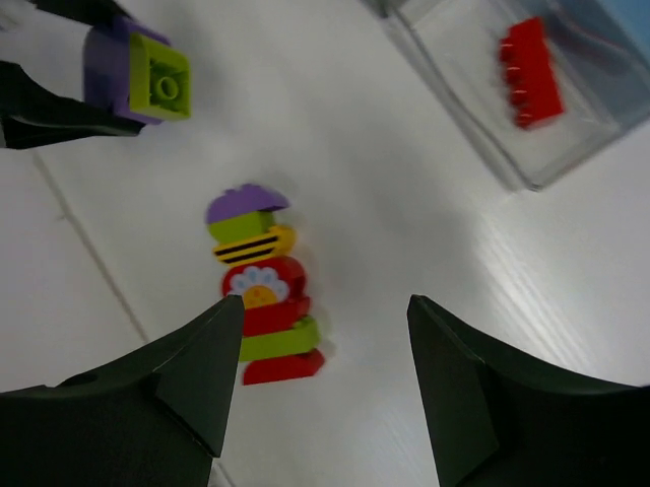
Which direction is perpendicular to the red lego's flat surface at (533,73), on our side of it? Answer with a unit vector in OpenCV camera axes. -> (-0.34, 0.06, -0.94)
